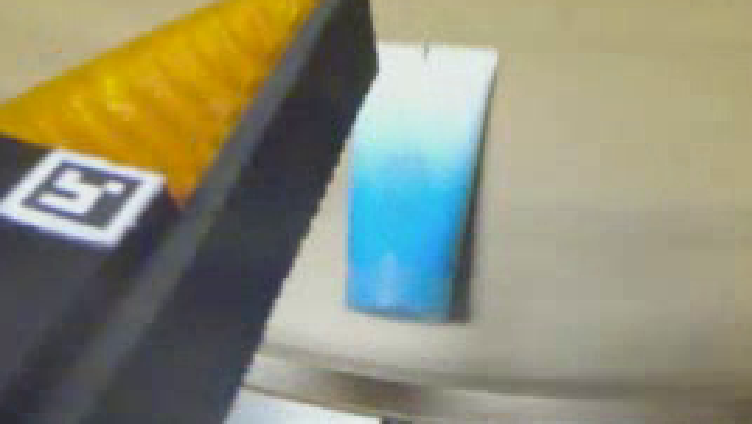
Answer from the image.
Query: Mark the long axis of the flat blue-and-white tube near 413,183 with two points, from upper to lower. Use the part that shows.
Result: 437,41 and 393,320
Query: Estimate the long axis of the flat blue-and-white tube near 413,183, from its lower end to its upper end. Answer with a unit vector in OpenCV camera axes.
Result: [0.17, -0.91, 0.37]
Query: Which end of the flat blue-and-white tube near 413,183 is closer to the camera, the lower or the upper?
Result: lower
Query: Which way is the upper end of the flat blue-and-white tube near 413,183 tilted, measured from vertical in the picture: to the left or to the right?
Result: right
